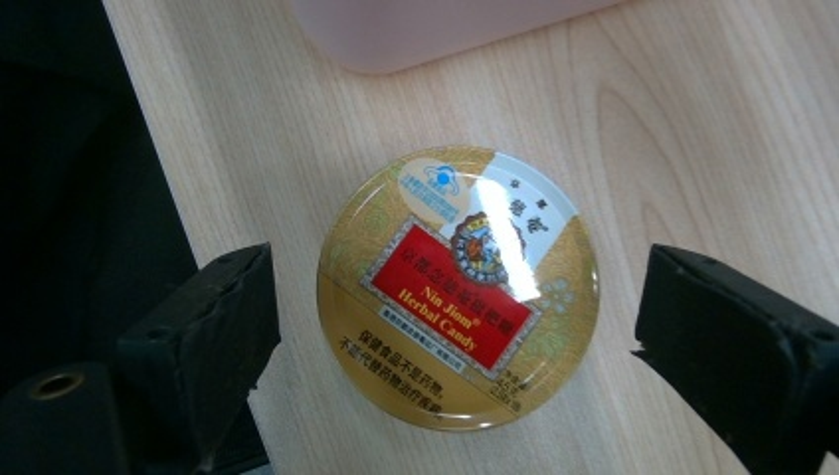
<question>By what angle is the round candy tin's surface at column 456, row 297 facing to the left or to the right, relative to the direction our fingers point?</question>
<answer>right by 1 deg</answer>
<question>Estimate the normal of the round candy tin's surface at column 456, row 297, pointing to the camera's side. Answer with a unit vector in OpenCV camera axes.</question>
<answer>x=0.03, y=-0.03, z=-1.00</answer>
